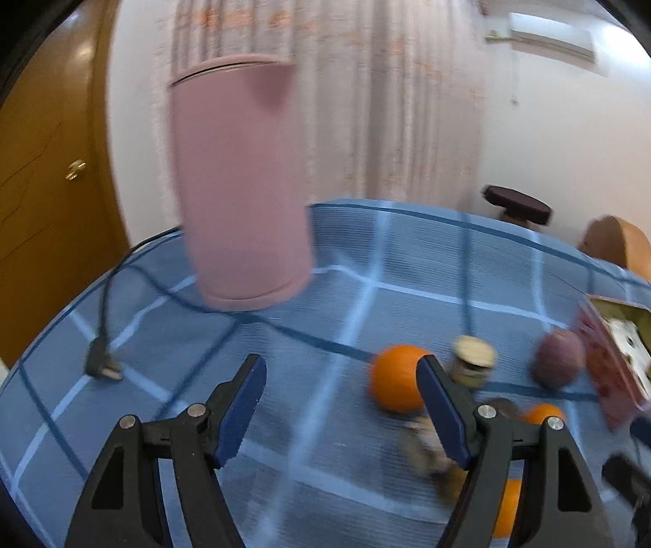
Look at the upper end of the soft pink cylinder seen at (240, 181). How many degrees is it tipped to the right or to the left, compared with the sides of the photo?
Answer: 5° left.
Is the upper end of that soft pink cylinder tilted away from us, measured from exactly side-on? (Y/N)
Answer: N
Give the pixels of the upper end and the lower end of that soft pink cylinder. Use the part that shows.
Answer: (236, 56) and (260, 308)
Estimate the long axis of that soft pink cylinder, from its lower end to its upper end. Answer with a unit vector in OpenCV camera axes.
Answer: (-0.01, -0.85, -0.53)
